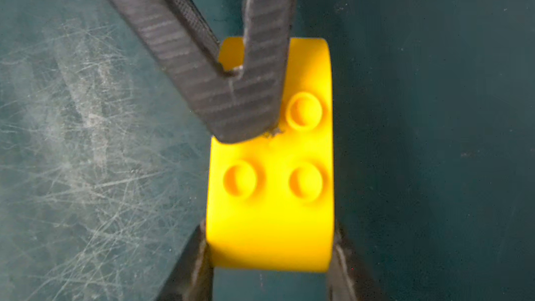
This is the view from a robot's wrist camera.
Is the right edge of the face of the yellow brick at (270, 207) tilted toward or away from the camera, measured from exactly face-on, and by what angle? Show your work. Normal (right, down, forward): x=0.02, y=0.07, z=-1.00
Result: away by 1°
